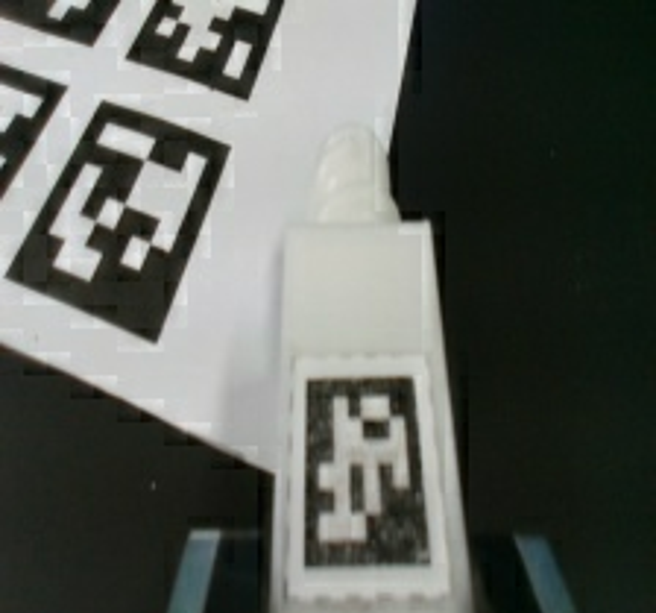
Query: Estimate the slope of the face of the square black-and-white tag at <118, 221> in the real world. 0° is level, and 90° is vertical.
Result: 0 degrees.
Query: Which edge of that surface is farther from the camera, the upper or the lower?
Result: The upper edge.
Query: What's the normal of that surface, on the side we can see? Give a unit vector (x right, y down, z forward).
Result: x=0.00, y=-0.64, z=-0.77
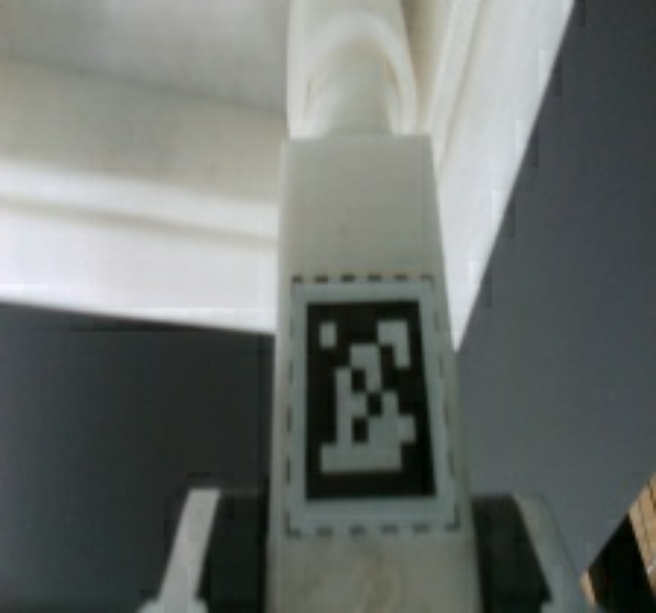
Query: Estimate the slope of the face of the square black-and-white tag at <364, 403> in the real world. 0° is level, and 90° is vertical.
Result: 74 degrees.
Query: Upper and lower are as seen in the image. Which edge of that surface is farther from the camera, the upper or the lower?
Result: The upper edge.
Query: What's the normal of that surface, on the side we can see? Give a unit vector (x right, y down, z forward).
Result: x=0.02, y=-0.43, z=-0.90
